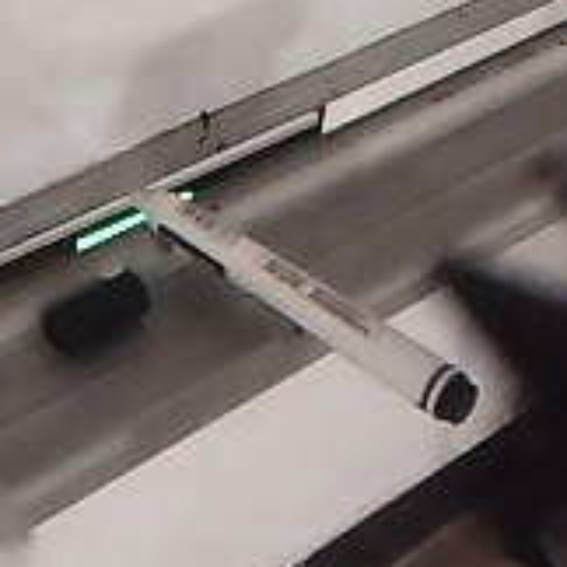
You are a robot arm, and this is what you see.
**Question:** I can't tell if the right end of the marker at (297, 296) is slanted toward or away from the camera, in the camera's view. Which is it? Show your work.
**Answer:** Ends: right (472, 409); left (135, 191)
Axis, left to right (right, down, forward): x=0.71, y=0.44, z=-0.55
Result: toward

